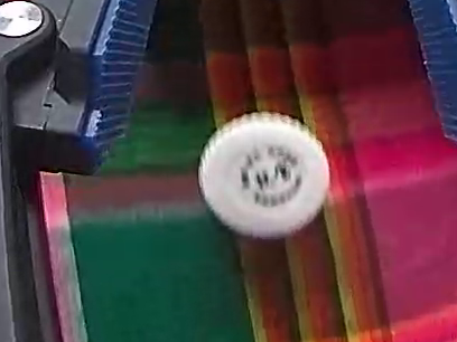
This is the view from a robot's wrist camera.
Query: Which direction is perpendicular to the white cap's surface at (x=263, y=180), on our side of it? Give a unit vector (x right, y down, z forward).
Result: x=0.08, y=-0.01, z=-1.00
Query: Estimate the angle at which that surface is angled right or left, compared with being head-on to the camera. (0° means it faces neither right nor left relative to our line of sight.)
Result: Right by 7°
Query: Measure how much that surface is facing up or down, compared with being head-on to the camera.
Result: 0°
